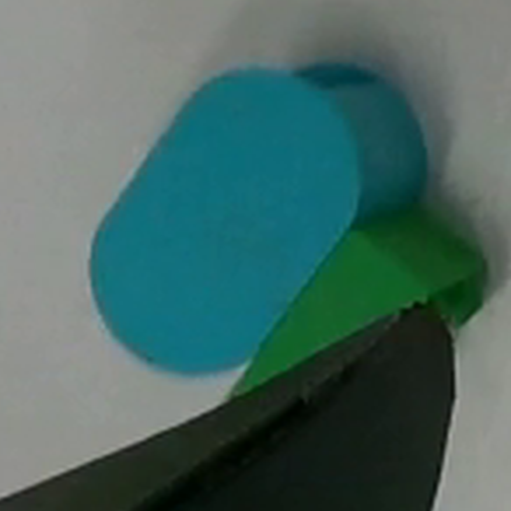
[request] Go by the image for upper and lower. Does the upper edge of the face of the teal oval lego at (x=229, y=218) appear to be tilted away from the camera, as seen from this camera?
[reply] nope
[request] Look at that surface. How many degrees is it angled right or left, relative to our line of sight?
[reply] left by 29 deg
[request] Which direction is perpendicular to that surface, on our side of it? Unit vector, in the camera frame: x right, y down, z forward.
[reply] x=-0.46, y=0.16, z=-0.87
